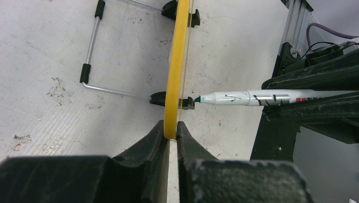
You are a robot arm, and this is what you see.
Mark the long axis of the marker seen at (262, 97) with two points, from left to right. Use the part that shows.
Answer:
(194, 100) and (357, 93)
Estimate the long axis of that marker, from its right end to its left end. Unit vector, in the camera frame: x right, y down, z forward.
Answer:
x=-0.99, y=0.04, z=-0.16
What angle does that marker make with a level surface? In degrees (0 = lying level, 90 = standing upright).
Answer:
19 degrees.
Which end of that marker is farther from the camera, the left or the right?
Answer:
Right.
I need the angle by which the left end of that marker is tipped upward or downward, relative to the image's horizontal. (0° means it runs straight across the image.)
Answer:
3 degrees down.
